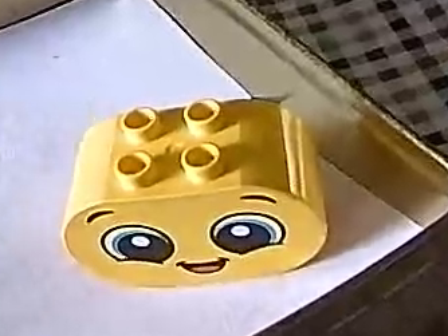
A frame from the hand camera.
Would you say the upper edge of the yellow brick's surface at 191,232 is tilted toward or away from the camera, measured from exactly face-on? toward
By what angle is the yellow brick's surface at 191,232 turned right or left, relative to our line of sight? left by 3°
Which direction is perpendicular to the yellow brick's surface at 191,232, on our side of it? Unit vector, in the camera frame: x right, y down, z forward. [0.00, 0.72, -0.70]
